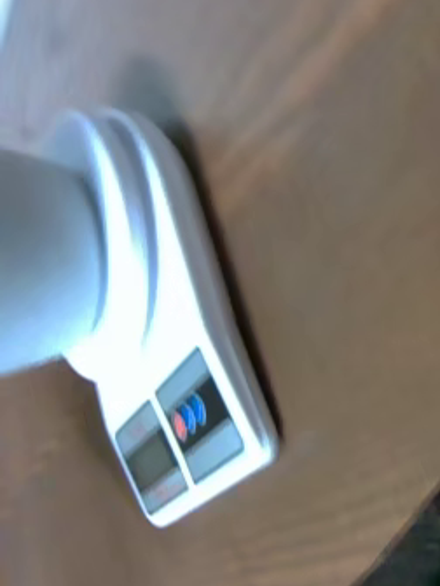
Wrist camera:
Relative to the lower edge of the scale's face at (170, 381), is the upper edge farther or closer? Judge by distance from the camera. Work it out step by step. Normal (right, down, forward): x=-0.87, y=0.20, z=-0.46
Result: closer
